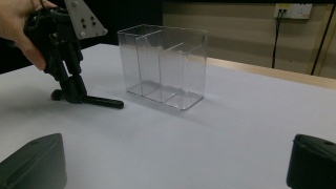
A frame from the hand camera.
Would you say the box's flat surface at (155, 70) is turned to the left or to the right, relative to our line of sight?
to the left
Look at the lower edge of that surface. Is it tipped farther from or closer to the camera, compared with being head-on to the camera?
farther from the camera
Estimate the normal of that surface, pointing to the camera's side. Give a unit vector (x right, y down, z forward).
[-0.62, 0.38, -0.69]
